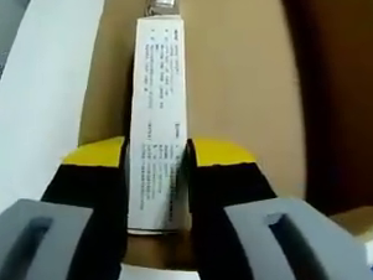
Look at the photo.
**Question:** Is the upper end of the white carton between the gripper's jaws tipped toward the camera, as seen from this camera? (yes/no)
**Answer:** No.

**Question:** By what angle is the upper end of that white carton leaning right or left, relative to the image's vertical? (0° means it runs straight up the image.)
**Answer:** Right by 1°.

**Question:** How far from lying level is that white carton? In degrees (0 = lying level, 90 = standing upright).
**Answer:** 1°.

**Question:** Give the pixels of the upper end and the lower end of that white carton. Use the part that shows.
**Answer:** column 160, row 16 and column 155, row 233

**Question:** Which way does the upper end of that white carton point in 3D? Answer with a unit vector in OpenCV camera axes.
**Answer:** x=-0.02, y=-0.99, z=0.16

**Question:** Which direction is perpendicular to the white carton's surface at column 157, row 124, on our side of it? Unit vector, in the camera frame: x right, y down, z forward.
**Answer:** x=0.09, y=-0.16, z=-0.98

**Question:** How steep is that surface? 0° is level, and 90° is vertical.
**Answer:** 8°.

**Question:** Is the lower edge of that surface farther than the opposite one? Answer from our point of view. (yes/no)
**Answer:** No.

